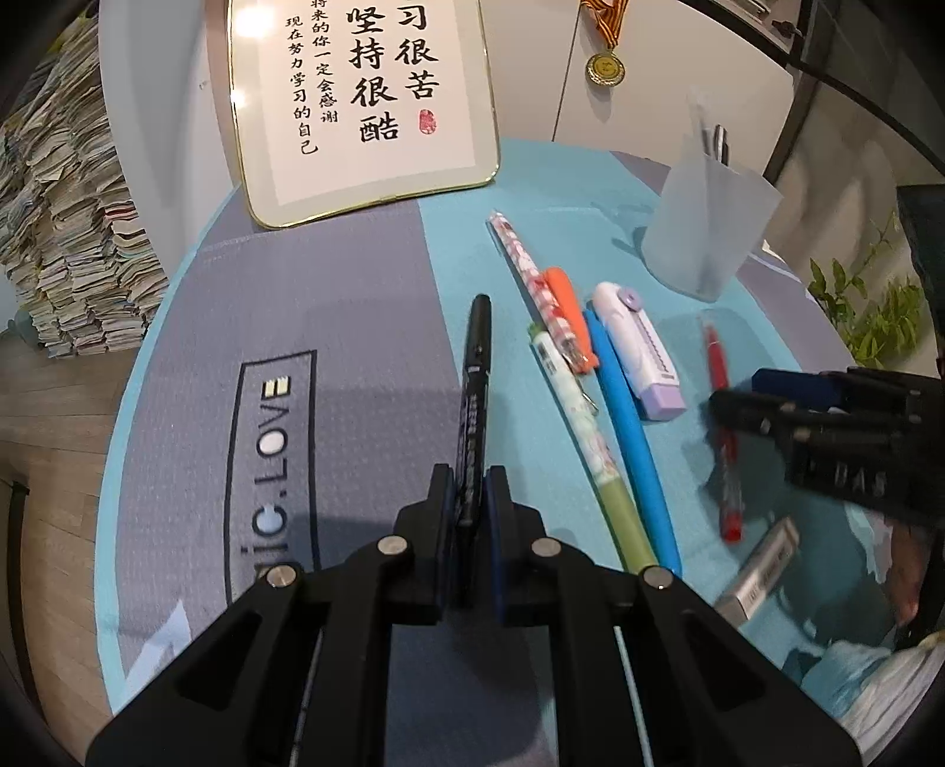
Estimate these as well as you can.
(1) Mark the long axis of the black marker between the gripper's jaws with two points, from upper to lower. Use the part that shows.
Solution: (x=479, y=294) and (x=463, y=605)
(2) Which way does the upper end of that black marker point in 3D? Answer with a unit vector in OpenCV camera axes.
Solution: (0.05, -0.85, 0.53)
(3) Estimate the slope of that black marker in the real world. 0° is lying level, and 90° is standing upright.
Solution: 3°
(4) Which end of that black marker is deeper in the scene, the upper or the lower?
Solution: upper
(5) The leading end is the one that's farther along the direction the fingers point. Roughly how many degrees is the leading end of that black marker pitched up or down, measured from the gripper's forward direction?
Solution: up by 43°
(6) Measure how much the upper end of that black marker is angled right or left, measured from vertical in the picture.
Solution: right by 3°
